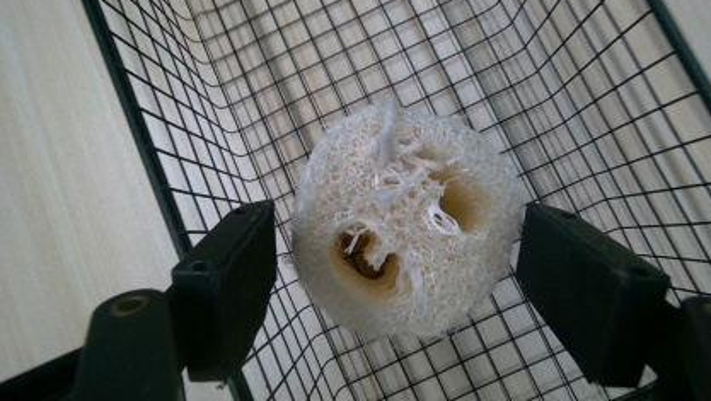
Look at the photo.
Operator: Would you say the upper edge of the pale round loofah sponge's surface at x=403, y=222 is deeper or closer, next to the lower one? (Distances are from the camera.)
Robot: closer
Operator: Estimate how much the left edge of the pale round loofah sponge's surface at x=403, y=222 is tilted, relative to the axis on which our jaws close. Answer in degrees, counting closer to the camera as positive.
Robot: 2
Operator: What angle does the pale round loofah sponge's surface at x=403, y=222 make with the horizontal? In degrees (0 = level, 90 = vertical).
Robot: 13°
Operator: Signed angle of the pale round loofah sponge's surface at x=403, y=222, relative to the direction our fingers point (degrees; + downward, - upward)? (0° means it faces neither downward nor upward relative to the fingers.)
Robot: -11
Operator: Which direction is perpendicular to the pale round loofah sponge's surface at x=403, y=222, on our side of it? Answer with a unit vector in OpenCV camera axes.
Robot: [0.03, 0.13, -0.99]
